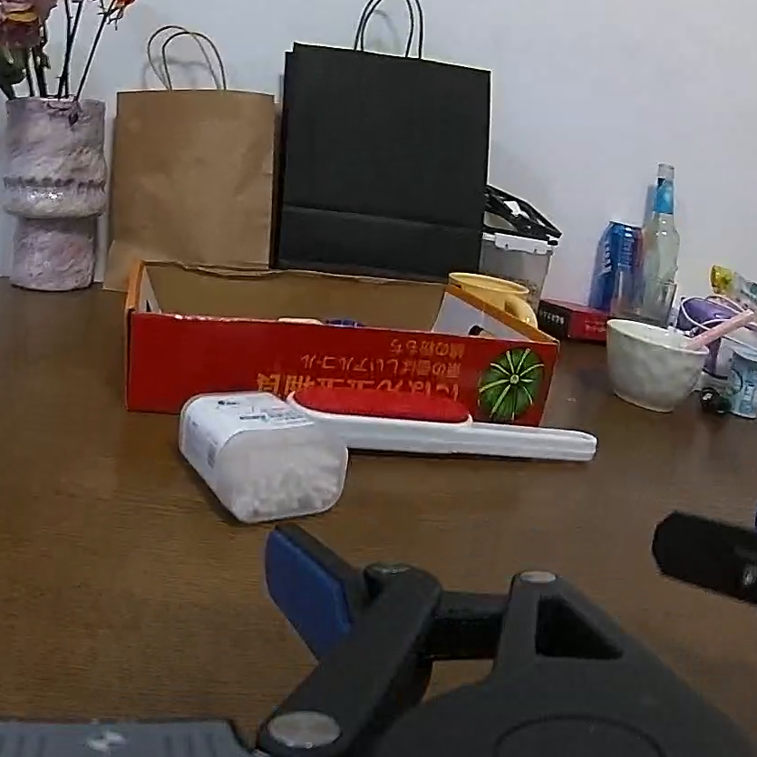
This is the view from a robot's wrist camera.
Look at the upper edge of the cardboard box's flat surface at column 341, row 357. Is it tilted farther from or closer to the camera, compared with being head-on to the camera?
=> Closer
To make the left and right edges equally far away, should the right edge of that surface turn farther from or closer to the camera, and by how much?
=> Turn it 16 degrees closer to the camera
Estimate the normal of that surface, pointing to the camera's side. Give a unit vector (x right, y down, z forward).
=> (0.30, 0.36, -0.88)
